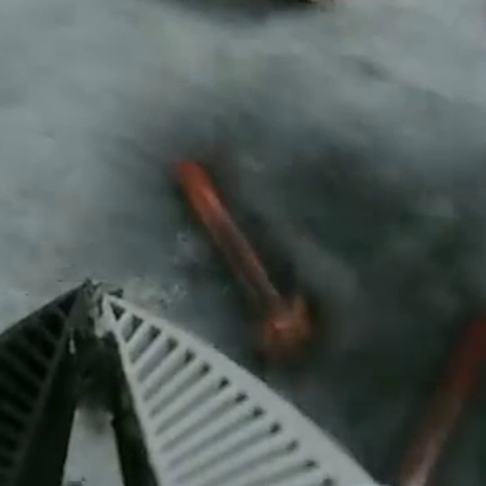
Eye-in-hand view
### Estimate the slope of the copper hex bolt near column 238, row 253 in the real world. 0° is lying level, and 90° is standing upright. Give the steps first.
Ends: upper column 181, row 162; lower column 298, row 348
Axis, lower to upper (right, down, forward): x=-0.46, y=-0.72, z=0.52
Up: x=-0.20, y=-0.44, z=-0.88
Result: 3 degrees

